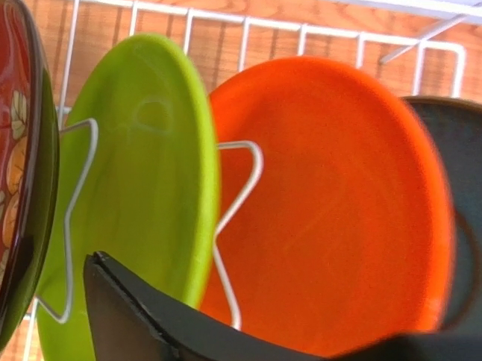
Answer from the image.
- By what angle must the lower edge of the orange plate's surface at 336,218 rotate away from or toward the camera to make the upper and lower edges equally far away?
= turn it away from the camera by 7 degrees
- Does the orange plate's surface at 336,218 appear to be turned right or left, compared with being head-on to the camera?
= left
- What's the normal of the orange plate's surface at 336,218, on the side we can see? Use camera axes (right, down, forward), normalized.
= x=-0.76, y=-0.13, z=-0.64
